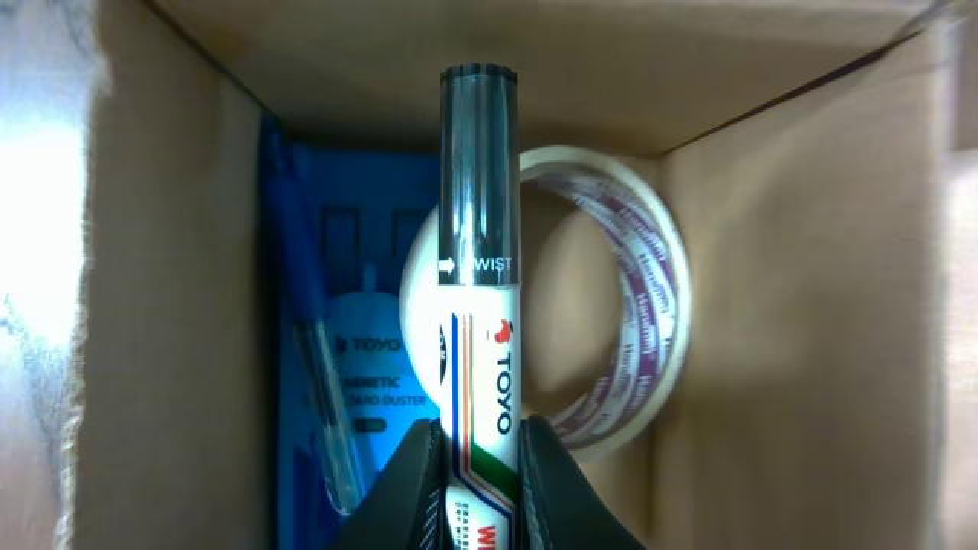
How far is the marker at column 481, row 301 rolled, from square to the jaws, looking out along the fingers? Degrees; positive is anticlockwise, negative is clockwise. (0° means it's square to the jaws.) 1
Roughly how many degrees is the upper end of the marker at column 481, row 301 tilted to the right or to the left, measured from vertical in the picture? 0°
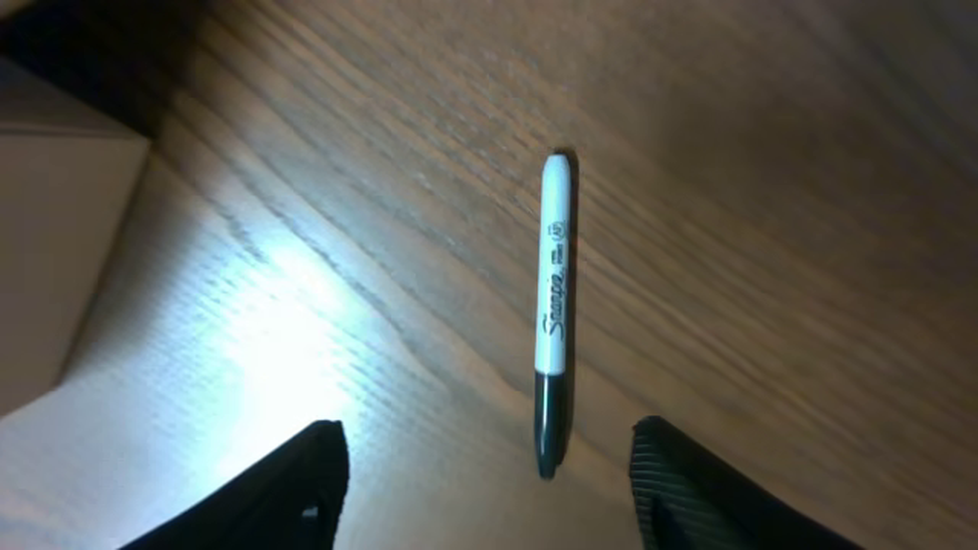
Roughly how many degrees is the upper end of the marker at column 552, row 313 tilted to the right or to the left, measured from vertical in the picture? to the right by 1°
